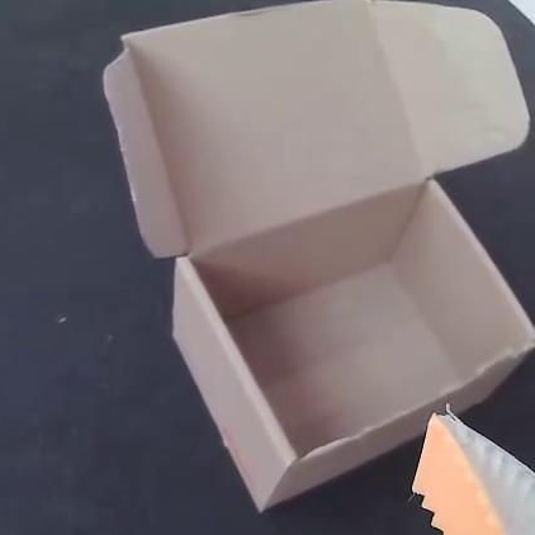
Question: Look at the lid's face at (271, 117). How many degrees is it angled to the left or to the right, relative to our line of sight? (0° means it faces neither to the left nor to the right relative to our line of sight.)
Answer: 25° to the right

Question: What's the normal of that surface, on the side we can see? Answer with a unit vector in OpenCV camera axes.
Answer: [0.40, 0.04, -0.91]

